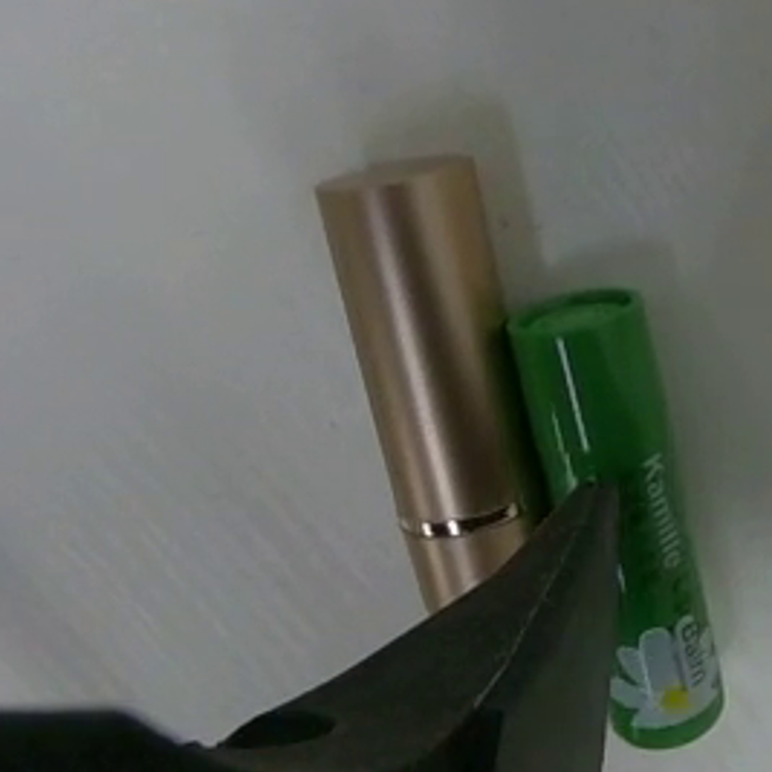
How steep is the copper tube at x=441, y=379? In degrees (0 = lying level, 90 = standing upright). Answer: 8°
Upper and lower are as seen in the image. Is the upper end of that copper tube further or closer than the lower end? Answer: closer
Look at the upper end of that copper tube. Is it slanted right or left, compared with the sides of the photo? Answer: left
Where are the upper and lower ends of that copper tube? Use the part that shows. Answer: x=394, y=162 and x=488, y=594
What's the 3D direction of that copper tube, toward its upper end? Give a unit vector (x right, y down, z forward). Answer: [-0.21, -0.97, -0.15]
